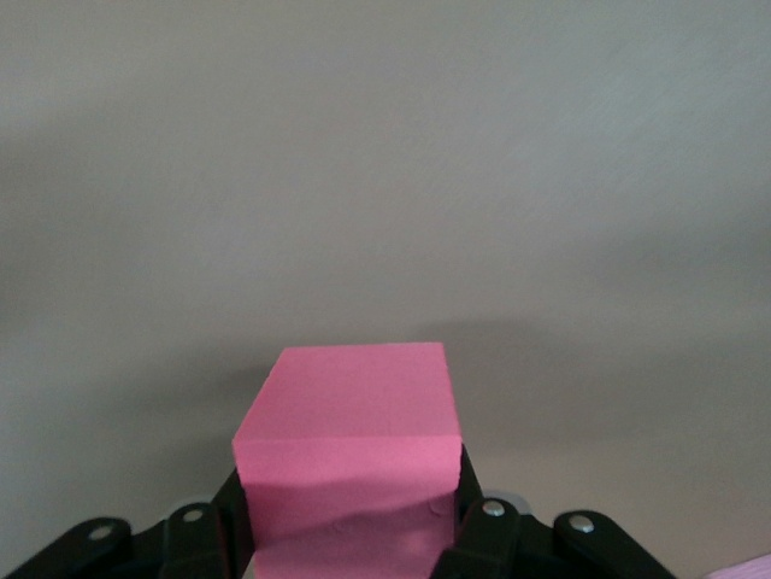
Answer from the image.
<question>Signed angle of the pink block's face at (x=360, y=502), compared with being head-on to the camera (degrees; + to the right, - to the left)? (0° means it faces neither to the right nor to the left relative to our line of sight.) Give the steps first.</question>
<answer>Normal (right, down, forward): x=-0.04, y=0.25, z=-0.97
Result: -6</answer>
